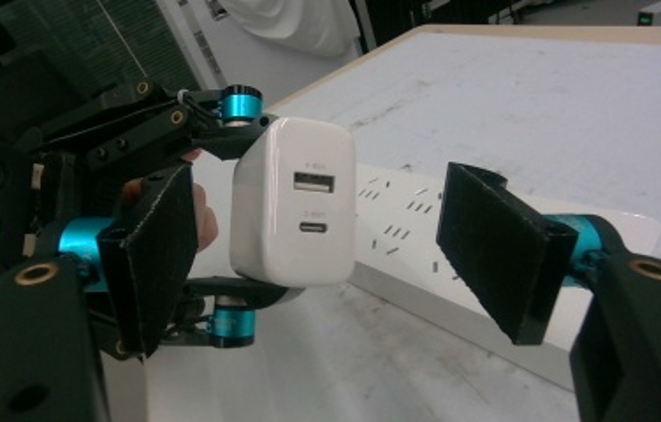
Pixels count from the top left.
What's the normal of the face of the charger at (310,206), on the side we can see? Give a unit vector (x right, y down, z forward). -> x=0.39, y=-0.13, z=-0.91
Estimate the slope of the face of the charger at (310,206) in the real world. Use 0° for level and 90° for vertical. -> 61°
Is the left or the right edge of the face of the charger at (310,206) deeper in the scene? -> the right edge
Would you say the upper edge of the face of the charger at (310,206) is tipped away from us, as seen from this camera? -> yes
